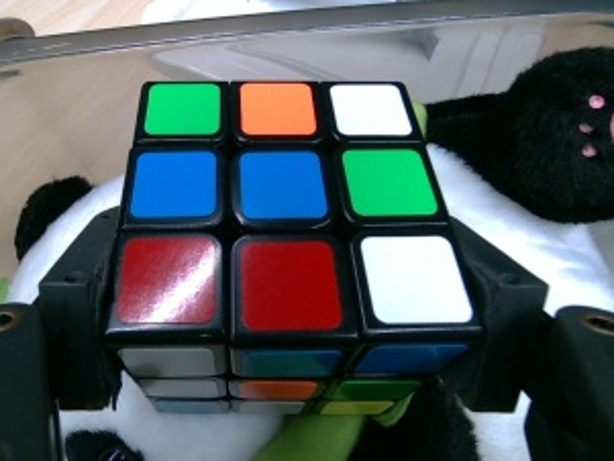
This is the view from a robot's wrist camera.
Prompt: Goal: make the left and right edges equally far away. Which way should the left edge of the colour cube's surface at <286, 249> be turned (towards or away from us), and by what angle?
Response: turn it 8° away from us

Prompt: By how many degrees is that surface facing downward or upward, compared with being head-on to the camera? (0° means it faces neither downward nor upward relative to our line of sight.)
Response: 28° up

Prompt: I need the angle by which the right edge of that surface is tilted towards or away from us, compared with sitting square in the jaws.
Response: 1° away

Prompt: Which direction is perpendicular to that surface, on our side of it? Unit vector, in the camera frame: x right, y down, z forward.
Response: x=0.16, y=-0.50, z=-0.85

